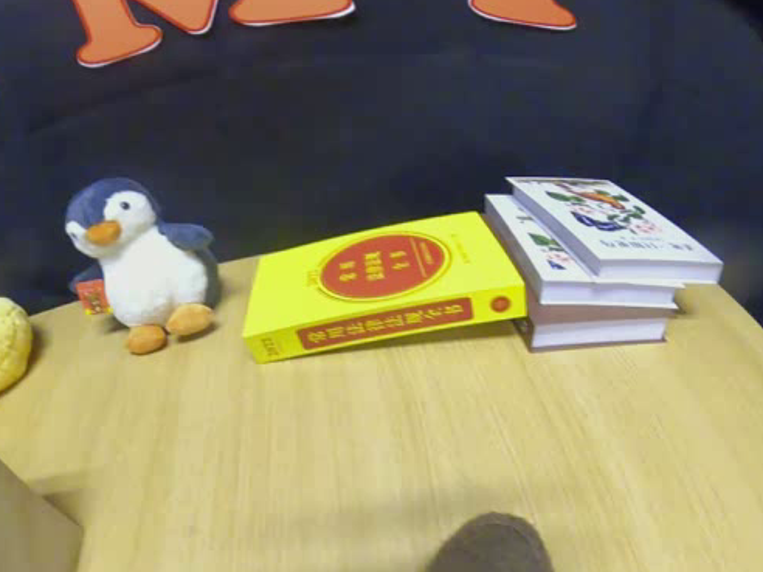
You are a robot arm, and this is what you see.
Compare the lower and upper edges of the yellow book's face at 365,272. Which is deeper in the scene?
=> the upper edge
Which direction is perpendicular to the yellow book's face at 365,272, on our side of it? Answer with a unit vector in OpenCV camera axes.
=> (-0.23, -0.81, -0.54)
